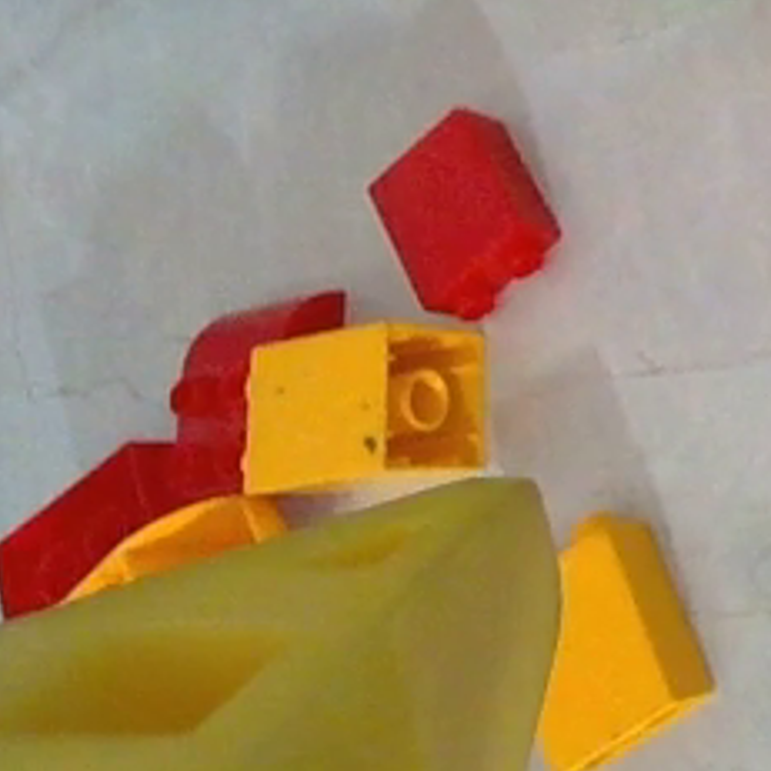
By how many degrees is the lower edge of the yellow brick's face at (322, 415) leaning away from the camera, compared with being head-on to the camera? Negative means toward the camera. -6
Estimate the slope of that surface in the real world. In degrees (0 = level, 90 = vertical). 1°.
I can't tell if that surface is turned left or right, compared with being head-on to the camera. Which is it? Left.
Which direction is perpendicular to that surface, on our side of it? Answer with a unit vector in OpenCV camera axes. (-0.69, -0.08, -0.72)
